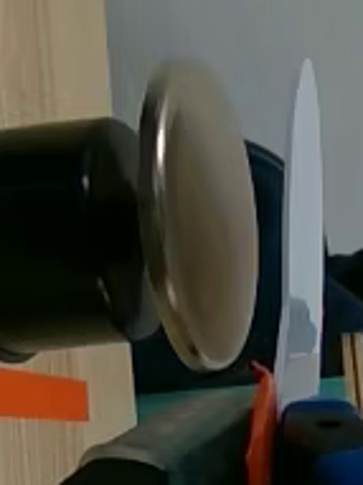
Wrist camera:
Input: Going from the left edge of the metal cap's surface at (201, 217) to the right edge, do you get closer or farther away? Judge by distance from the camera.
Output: farther away
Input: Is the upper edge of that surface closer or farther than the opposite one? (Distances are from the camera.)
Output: farther
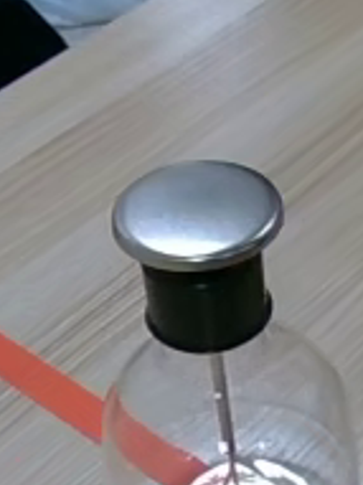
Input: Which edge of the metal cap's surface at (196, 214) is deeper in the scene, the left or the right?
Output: the left edge
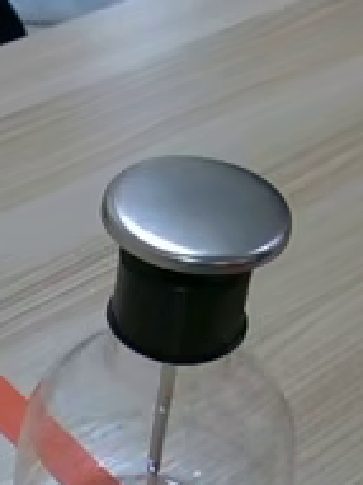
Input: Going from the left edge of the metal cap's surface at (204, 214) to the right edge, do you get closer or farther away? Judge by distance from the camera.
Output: farther away
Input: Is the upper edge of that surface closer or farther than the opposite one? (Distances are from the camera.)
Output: farther
